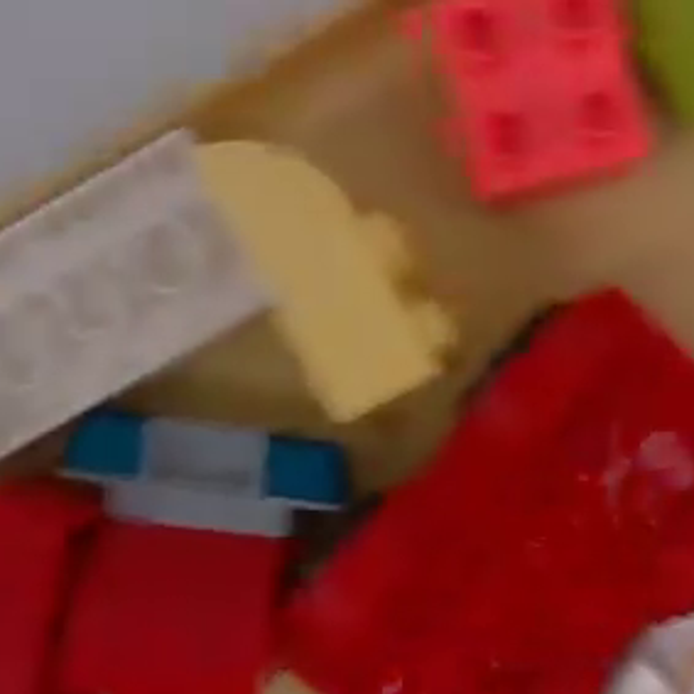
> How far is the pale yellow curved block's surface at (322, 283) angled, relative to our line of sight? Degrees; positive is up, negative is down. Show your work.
Normal (right, down, forward): (-0.15, -0.06, -0.99)
Result: 7
